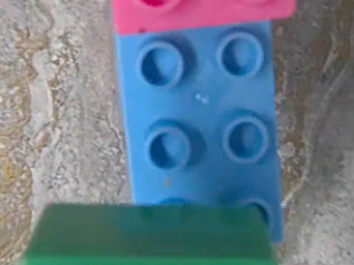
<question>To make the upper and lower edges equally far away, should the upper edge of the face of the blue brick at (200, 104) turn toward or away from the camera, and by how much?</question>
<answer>Turn it 13 deg away from the camera</answer>
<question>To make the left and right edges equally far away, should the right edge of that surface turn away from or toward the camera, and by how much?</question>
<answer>Turn it 7 deg toward the camera</answer>
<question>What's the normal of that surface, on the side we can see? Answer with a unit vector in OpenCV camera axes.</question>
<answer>x=0.09, y=0.26, z=-0.96</answer>
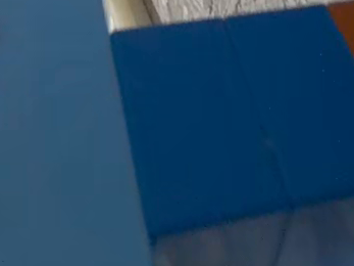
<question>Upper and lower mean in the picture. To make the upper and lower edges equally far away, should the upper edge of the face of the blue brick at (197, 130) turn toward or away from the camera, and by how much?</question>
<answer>Turn it 36 deg toward the camera</answer>
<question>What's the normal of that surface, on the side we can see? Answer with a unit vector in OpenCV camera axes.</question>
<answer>x=0.08, y=-0.58, z=-0.81</answer>
